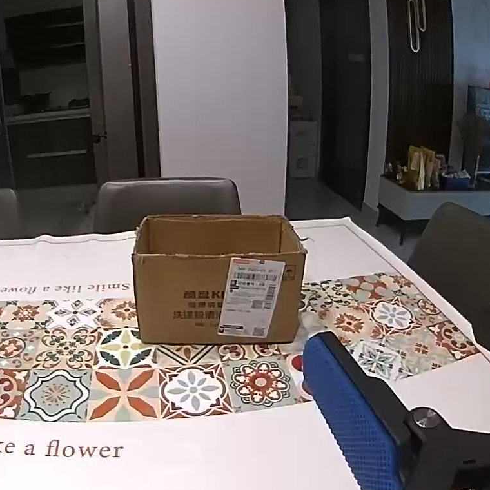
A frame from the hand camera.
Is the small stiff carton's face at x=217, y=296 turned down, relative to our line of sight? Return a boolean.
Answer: true
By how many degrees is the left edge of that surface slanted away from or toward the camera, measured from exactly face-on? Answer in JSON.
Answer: {"direction": "toward", "degrees": 3}
